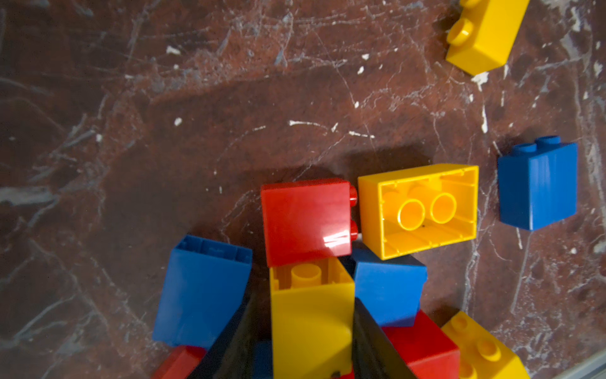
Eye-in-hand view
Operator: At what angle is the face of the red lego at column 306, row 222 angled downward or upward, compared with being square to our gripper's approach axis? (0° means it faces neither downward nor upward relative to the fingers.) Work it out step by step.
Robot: Normal (right, down, forward): [0.18, 0.18, -0.97]
Fingers: [-0.02, -0.45, 0.89]
Result: upward by 16 degrees
